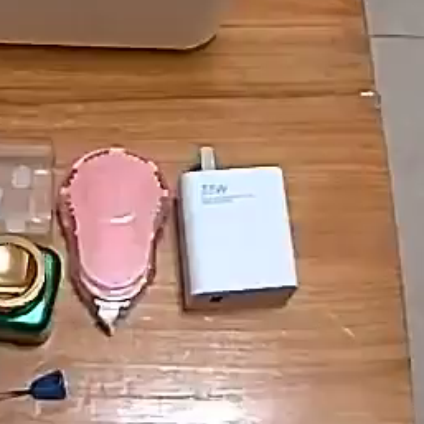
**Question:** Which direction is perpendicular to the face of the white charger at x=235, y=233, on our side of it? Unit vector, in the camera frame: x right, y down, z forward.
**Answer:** x=0.13, y=-0.35, z=-0.93

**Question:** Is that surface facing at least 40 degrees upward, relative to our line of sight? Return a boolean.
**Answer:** False

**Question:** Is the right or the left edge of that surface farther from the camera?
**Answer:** The right edge.

